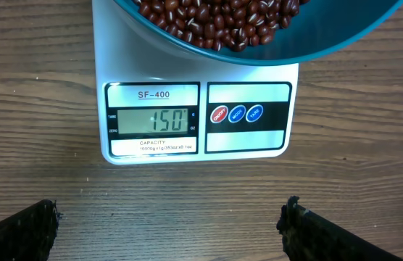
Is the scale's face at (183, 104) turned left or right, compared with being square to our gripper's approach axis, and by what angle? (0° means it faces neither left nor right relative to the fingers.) 8° right.
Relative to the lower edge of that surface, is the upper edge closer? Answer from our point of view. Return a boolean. True
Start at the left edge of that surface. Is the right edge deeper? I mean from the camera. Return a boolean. True
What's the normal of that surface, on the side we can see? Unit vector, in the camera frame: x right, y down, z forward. (0.24, 0.24, -0.94)
